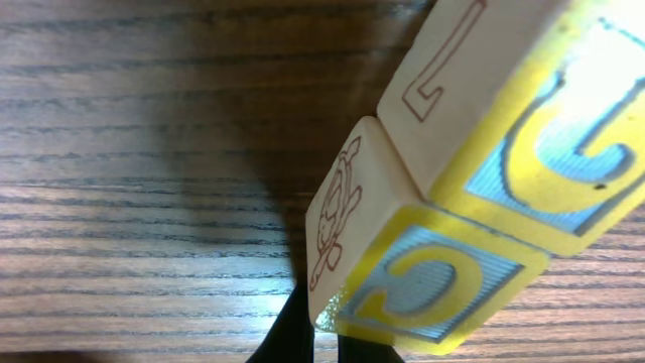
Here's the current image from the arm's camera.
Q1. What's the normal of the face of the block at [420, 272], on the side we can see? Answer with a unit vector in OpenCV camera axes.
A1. x=0.00, y=0.54, z=-0.84

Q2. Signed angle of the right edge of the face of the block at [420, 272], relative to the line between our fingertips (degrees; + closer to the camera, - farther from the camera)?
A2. 0

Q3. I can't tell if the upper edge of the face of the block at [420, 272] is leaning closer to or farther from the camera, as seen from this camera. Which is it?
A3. closer

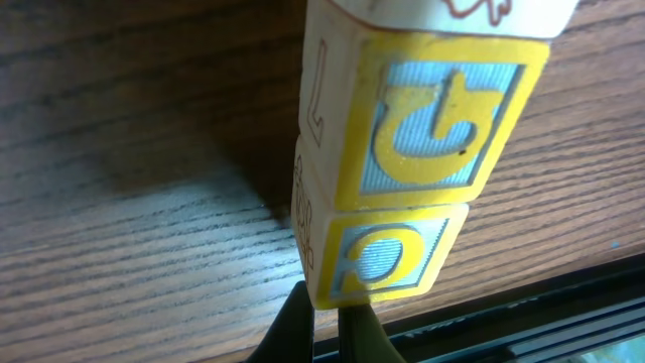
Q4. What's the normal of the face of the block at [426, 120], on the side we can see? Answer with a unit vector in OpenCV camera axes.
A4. x=0.16, y=0.62, z=-0.77

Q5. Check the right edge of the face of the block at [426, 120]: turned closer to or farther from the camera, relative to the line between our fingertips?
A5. farther

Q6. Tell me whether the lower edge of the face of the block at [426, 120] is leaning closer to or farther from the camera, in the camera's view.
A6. farther

